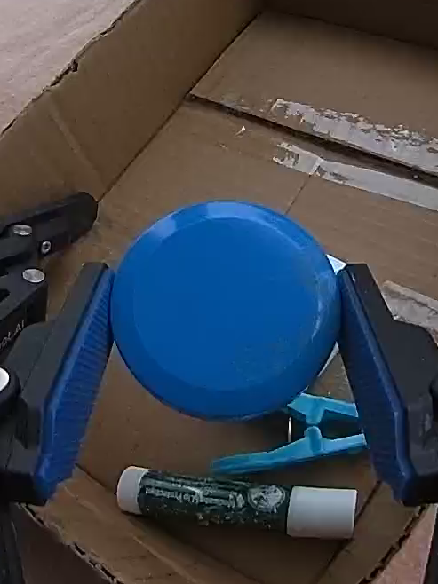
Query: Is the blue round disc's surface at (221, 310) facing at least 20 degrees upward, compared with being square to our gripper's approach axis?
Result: Yes
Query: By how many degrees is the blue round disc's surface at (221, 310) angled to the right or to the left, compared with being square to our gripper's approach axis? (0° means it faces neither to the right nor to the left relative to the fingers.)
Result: To the left by 3 degrees
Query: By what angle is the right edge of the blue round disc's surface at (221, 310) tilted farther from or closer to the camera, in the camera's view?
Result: Closer to the camera by 2 degrees
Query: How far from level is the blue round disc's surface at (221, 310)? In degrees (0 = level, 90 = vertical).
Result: 15 degrees
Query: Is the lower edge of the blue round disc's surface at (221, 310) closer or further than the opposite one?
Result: Closer
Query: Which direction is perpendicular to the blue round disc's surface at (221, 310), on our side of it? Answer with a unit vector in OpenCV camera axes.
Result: x=-0.04, y=-0.23, z=-0.97
